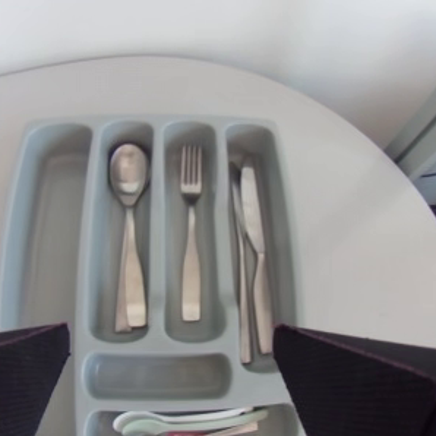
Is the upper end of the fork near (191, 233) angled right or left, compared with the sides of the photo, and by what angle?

0°.

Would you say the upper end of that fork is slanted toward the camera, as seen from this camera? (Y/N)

N

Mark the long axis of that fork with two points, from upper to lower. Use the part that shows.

(191, 145) and (190, 321)

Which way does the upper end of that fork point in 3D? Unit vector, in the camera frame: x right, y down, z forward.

[-0.02, -0.94, 0.35]

